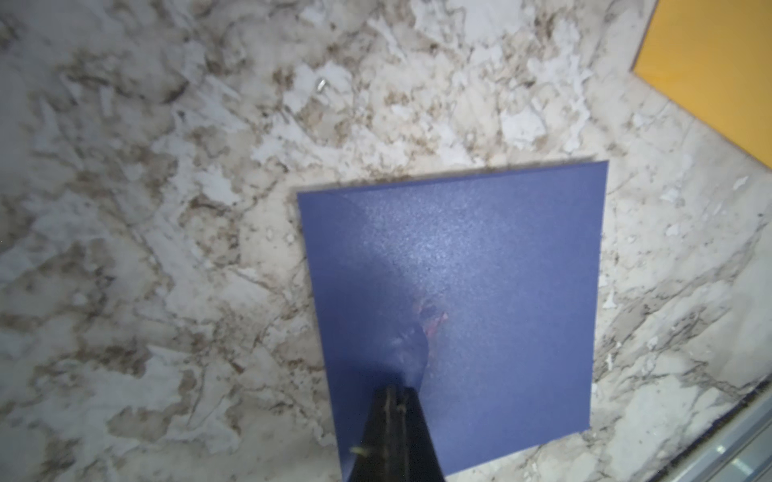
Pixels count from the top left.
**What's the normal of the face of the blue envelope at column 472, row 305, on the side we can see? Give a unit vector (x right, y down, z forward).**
x=0.20, y=0.15, z=-0.97

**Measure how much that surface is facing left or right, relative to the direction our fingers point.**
13 degrees right

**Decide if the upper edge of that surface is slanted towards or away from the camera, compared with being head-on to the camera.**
towards

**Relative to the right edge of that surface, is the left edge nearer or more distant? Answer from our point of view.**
nearer

